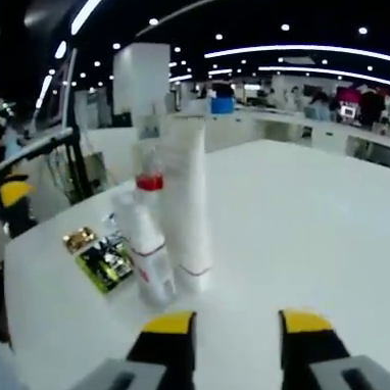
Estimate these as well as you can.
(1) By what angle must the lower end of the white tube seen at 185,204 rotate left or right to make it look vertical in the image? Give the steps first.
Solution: Ends: lower 197,290; upper 180,117
Result: Turn it 5° left.
